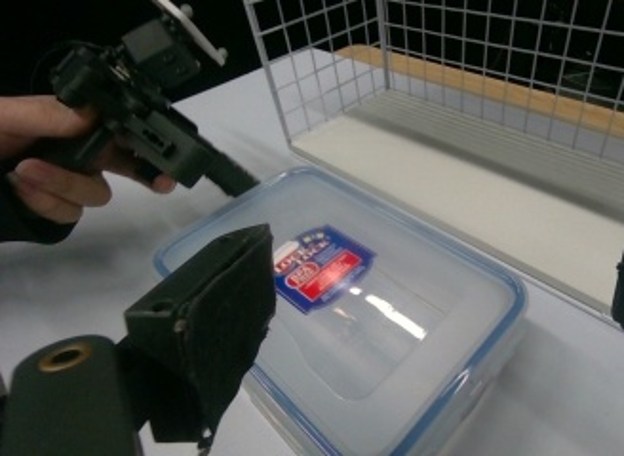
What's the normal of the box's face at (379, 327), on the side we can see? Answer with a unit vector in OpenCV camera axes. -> x=-0.20, y=-0.73, z=-0.65
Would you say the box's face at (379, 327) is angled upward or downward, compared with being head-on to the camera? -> Up
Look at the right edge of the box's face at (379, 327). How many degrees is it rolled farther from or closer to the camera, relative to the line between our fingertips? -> 4° closer
